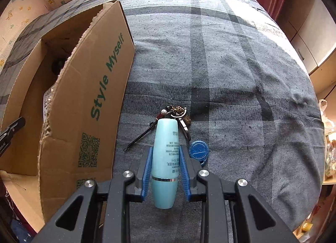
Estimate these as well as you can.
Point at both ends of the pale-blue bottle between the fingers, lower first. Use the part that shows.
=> (x=161, y=209) and (x=168, y=118)
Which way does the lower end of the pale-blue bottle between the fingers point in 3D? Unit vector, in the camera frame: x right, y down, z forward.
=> (-0.07, 0.96, -0.28)
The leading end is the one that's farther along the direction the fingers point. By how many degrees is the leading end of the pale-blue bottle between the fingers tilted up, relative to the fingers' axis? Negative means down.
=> 57
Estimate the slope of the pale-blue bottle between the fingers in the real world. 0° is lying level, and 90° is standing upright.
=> 0 deg
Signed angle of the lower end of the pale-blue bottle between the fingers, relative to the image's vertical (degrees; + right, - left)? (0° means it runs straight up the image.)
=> -4
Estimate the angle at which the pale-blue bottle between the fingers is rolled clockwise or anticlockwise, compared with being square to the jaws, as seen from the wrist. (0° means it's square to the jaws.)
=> 5 deg clockwise
